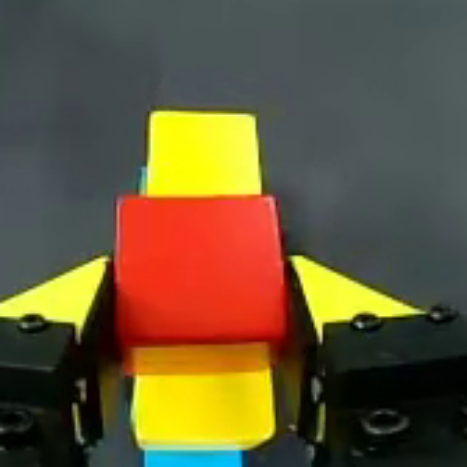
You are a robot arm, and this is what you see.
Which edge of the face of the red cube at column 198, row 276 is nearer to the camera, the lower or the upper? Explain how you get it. Normal (right, down, forward): (0.00, -0.47, -0.88)
Result: Lower
